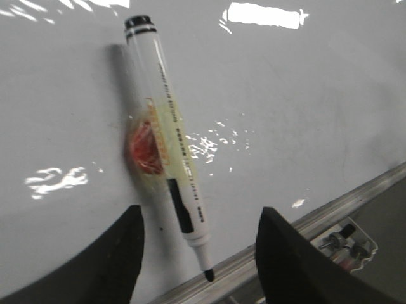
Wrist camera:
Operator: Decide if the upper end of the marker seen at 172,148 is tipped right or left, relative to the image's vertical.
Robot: left
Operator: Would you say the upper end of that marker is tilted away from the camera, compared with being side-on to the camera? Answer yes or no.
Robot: no
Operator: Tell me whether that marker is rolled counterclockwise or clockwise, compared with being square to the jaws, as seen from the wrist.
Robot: counterclockwise
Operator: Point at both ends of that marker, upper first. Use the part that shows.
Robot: 135,16 and 210,281
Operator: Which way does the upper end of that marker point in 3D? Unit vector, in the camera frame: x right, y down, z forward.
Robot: [-0.26, -0.95, -0.17]
